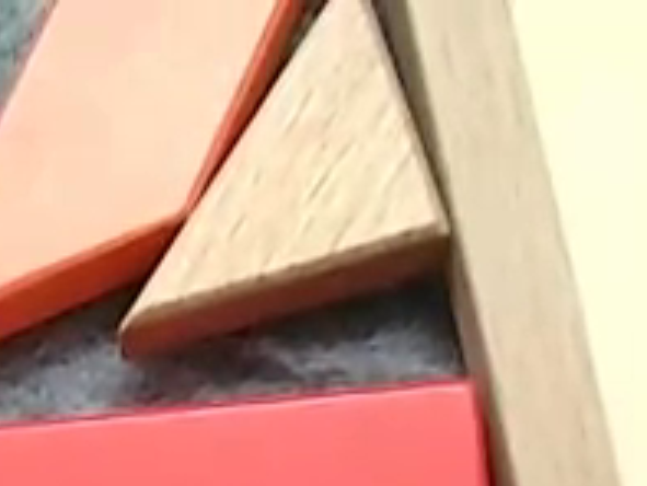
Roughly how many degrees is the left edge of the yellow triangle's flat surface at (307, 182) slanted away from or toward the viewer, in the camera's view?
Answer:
1 degree toward.
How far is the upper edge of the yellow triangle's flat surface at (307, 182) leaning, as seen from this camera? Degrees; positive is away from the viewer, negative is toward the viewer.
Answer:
33
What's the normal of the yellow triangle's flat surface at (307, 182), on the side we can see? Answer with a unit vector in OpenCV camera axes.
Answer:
(0.03, -0.52, -0.85)
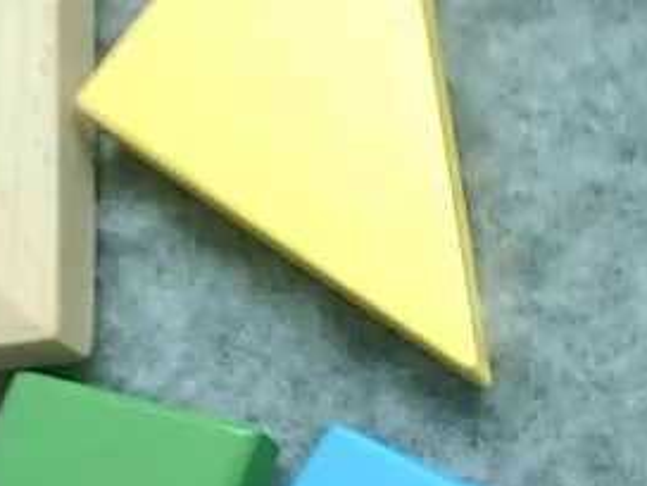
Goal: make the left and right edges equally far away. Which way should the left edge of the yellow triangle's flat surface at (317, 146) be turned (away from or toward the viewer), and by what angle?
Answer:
Turn it 21 degrees toward the viewer.
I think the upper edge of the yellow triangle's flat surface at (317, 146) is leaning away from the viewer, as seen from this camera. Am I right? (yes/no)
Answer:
Yes.
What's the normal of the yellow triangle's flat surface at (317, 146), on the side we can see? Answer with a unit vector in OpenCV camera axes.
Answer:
(-0.32, -0.42, -0.85)
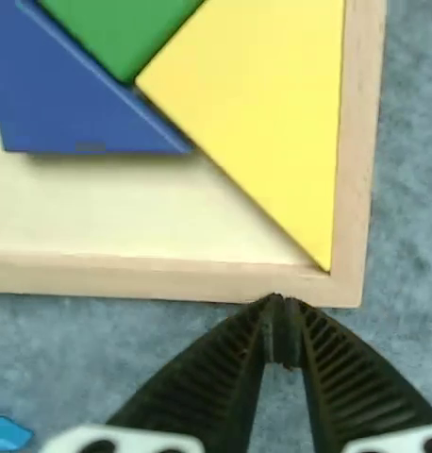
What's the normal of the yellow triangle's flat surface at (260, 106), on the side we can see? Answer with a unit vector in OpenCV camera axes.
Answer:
(-0.22, 0.34, -0.92)
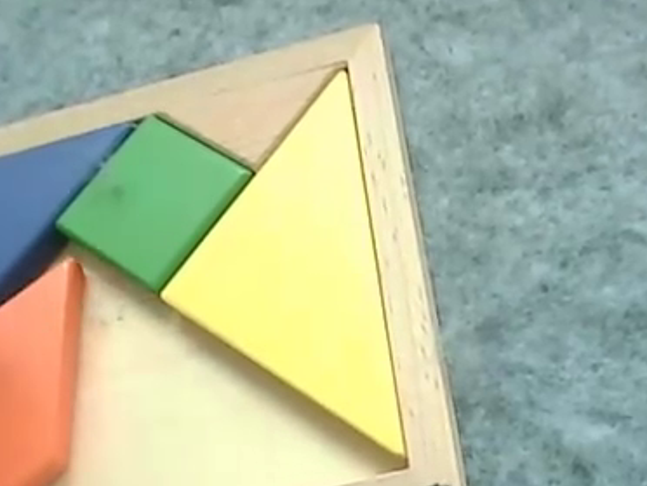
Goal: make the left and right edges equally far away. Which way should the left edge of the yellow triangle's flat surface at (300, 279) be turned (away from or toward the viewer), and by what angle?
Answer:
Turn it 23 degrees toward the viewer.
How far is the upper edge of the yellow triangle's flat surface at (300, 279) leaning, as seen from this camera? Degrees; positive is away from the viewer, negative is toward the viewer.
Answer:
27
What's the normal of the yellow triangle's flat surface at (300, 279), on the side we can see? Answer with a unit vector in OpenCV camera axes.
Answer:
(-0.33, -0.46, -0.82)
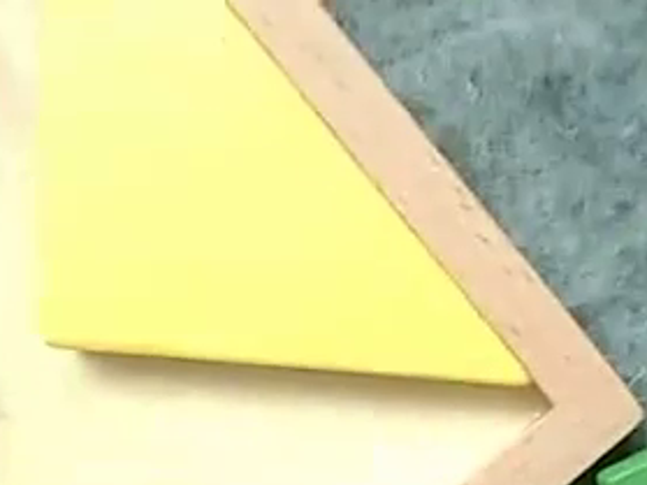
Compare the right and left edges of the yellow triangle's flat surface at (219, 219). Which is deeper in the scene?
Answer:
Left.
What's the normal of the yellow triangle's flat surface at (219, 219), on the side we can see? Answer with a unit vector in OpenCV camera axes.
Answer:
(-0.21, -0.13, -0.97)
